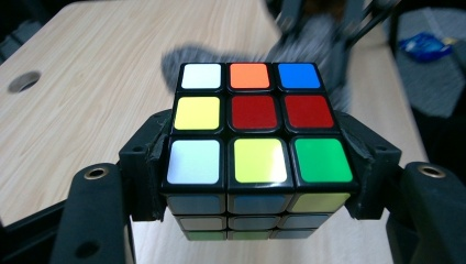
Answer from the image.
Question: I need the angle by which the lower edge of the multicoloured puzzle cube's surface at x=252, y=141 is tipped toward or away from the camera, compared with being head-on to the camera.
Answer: 31° toward the camera.

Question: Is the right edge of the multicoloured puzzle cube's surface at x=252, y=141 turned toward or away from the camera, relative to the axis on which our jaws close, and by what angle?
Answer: 0°.

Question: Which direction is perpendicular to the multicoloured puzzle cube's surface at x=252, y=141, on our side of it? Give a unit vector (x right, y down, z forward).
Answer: [0.01, -0.54, -0.84]

